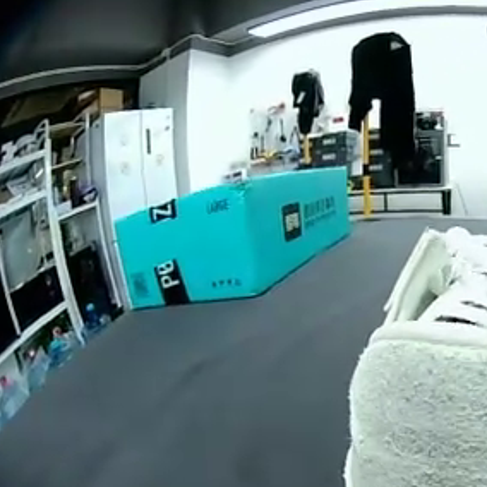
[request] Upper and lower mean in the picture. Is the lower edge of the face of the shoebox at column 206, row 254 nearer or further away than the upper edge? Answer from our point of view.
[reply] further away
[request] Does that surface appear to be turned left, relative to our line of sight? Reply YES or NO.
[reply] YES
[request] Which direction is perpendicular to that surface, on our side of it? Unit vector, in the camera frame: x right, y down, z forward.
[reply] [-0.52, 0.25, -0.82]
